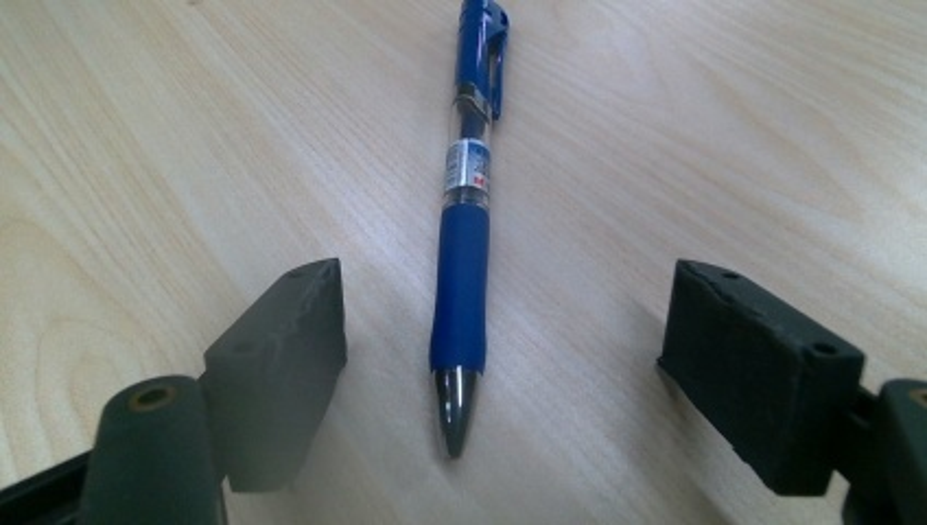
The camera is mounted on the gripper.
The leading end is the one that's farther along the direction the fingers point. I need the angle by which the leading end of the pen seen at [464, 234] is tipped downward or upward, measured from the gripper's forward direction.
upward by 43 degrees

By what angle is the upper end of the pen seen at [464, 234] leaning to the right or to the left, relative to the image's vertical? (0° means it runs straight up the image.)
to the right by 4 degrees

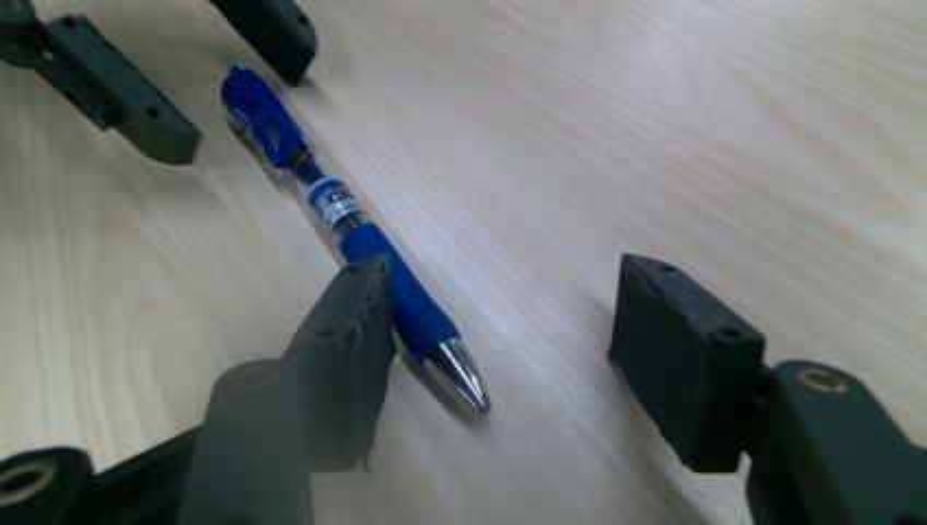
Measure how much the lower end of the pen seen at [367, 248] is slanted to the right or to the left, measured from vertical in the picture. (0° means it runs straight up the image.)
to the right by 38 degrees

